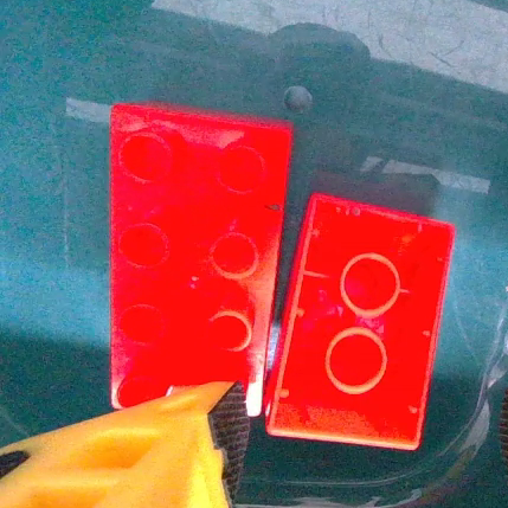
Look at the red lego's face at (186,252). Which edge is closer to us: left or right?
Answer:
the right edge
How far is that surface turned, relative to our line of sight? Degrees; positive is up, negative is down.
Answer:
-20
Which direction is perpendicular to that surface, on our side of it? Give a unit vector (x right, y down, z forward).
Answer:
x=-0.09, y=0.33, z=-0.94
